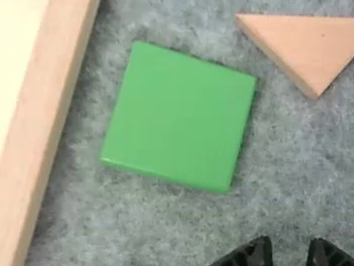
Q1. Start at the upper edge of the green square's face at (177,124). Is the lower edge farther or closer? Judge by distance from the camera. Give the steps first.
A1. Normal (right, down, forward): x=-0.02, y=-0.18, z=-0.98
Result: Closer.

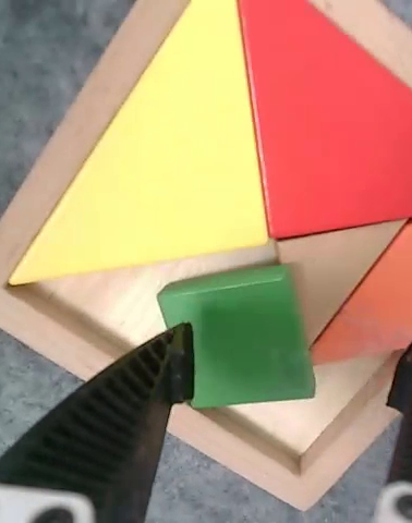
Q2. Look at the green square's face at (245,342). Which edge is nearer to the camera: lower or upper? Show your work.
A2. Normal (right, down, forward): x=-0.14, y=0.30, z=-0.94
Result: Upper.

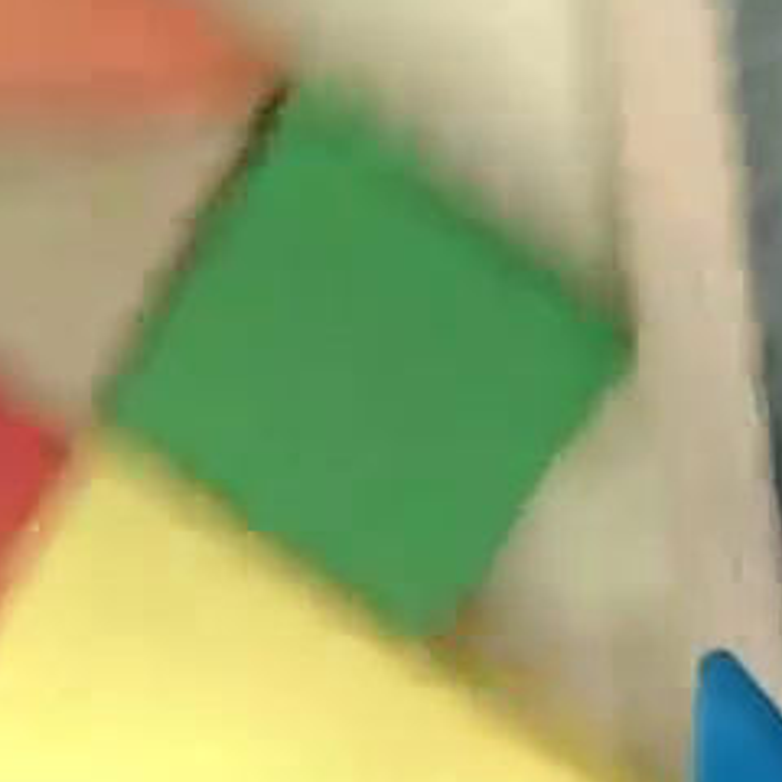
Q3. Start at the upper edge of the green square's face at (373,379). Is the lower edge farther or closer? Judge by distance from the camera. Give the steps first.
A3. Normal (right, down, forward): x=-0.24, y=0.30, z=-0.92
Result: Farther.

